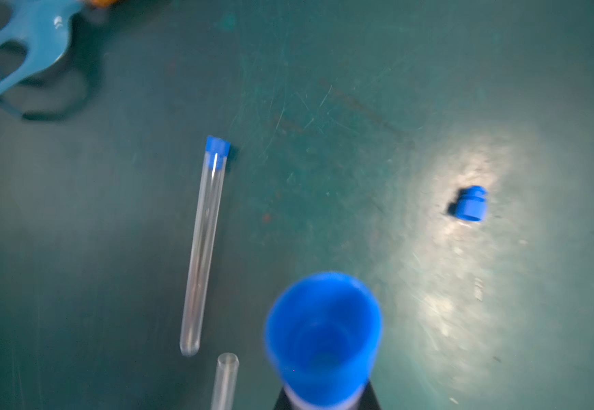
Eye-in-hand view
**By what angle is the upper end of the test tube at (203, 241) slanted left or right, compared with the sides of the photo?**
right by 8 degrees

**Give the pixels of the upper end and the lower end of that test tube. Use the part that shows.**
(218, 138) and (186, 356)

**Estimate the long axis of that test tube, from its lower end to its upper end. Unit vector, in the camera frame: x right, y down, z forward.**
(0.20, -0.98, -0.06)

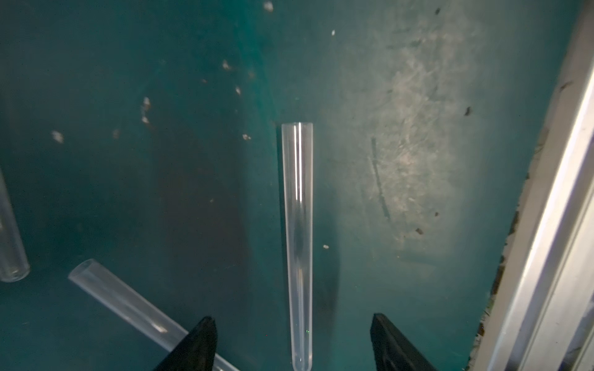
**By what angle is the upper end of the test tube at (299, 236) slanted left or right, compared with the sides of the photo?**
left by 1 degree

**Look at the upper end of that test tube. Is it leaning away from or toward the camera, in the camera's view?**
toward

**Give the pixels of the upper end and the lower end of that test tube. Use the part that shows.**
(296, 122) and (302, 370)

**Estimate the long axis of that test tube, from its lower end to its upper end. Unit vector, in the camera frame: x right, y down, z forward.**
(-0.03, -0.98, -0.21)

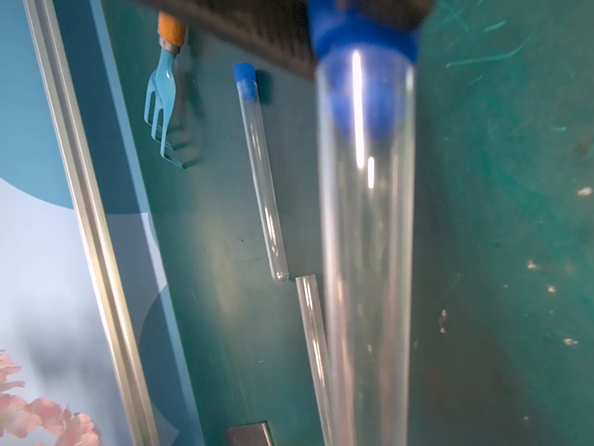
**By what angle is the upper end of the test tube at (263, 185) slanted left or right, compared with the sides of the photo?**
left by 10 degrees

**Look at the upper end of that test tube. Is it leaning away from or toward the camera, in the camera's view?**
away

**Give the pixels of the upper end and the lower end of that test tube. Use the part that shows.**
(242, 63) and (280, 283)

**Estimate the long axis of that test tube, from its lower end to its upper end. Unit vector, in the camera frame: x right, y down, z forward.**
(-0.15, -0.98, 0.13)

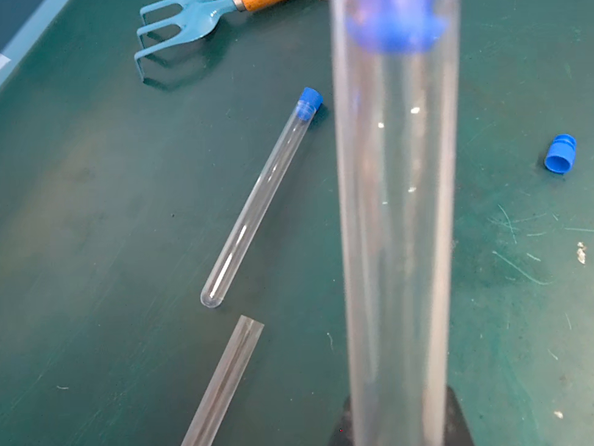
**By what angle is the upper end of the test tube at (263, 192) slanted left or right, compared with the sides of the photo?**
right by 27 degrees

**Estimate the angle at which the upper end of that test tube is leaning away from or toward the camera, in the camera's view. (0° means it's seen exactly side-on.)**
away by 13 degrees

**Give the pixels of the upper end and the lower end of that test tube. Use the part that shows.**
(314, 89) and (205, 306)

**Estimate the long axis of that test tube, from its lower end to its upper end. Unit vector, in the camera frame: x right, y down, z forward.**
(0.42, -0.89, 0.19)

